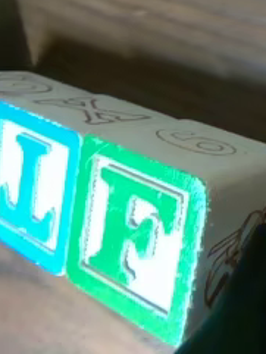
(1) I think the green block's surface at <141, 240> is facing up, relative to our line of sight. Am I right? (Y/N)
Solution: N
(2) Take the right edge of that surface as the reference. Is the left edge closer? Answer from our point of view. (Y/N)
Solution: N
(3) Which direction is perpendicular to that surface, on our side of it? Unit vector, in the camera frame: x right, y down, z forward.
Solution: (-0.70, 0.13, -0.70)
